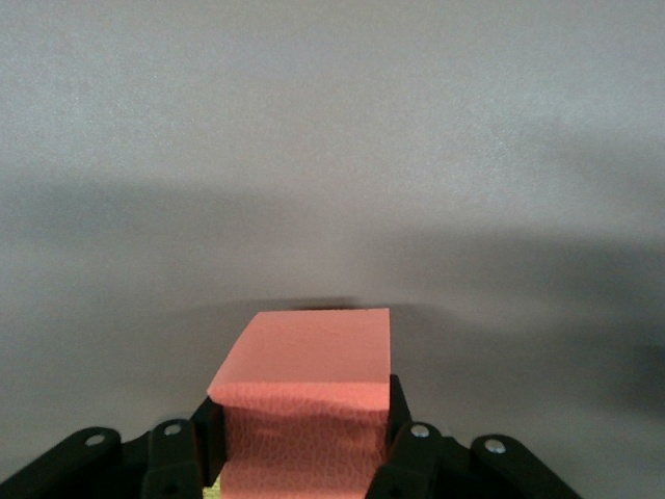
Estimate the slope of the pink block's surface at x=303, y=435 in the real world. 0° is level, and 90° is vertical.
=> 4°
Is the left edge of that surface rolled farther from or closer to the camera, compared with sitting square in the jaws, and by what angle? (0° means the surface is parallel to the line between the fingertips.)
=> 3° farther
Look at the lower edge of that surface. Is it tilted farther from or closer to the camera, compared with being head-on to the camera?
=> Farther
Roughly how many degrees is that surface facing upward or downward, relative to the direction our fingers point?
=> 5° down
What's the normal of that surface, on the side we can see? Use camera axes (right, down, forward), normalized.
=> x=-0.05, y=0.16, z=-0.99
